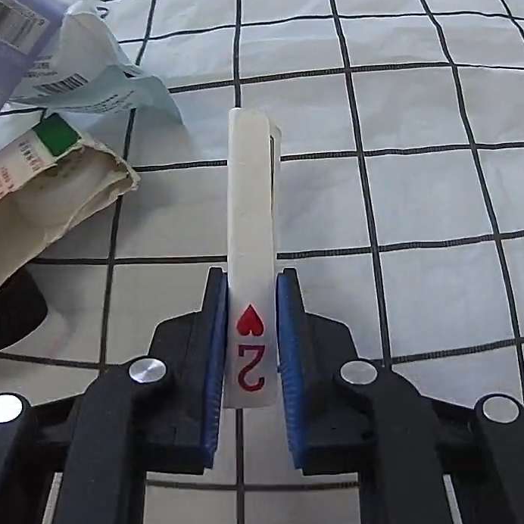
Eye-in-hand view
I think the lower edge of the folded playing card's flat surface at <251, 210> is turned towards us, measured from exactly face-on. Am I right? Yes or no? yes
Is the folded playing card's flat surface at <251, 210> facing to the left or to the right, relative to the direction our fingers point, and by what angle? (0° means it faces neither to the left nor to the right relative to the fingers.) right by 5°
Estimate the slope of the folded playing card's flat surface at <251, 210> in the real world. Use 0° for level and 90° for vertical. 11°
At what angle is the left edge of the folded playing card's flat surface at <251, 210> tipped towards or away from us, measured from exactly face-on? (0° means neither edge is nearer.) towards by 4°
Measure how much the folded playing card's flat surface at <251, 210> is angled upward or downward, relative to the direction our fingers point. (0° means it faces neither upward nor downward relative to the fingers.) up by 41°
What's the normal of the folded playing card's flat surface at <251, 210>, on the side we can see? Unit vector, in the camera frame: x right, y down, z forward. (0.08, -0.25, -0.96)
